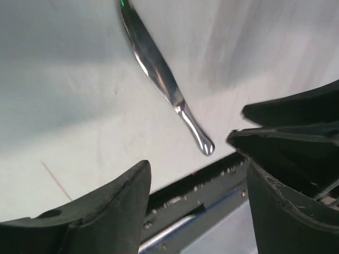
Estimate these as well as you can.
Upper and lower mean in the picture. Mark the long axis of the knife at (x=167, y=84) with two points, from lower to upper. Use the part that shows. (x=211, y=154) and (x=116, y=2)
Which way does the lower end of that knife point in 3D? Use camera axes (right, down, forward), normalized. [0.39, 0.50, 0.77]
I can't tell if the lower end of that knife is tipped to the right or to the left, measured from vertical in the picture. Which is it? Right
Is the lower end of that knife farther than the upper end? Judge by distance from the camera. Yes
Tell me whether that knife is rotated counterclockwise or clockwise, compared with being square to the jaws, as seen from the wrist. CCW
